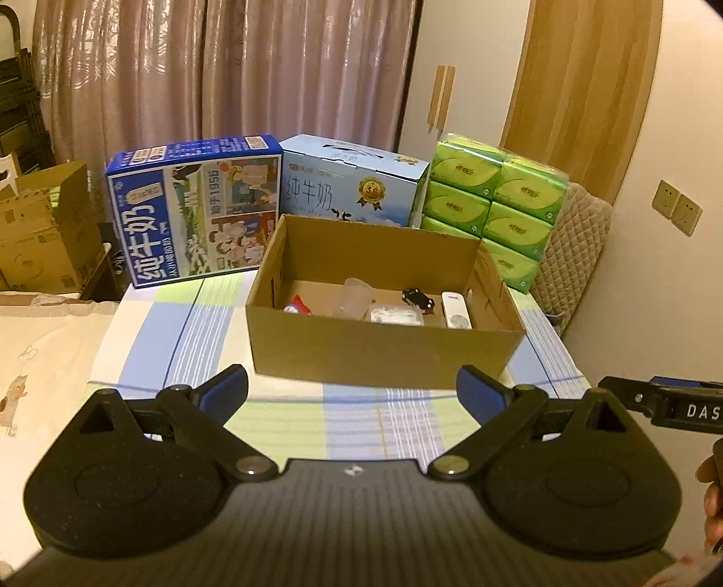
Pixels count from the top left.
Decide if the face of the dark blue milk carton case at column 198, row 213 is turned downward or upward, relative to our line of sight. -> Down
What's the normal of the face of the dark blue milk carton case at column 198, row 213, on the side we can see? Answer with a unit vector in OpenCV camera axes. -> x=0.43, y=0.65, z=-0.63
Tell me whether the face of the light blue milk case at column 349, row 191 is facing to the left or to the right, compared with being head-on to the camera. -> Left
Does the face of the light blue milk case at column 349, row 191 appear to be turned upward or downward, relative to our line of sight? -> Down
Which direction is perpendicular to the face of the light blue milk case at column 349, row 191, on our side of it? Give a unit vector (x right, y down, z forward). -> x=-0.33, y=0.57, z=-0.75
